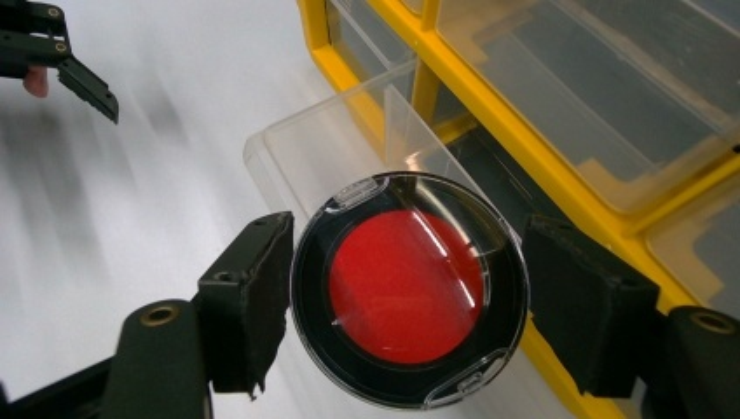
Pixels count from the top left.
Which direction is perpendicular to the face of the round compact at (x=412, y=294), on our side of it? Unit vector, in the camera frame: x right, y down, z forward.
x=-0.02, y=-0.34, z=-0.94

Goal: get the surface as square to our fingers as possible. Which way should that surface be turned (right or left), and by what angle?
Turn it right by 2 degrees

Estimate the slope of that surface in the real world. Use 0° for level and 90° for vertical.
6 degrees

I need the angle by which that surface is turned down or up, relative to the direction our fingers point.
Up by 38 degrees

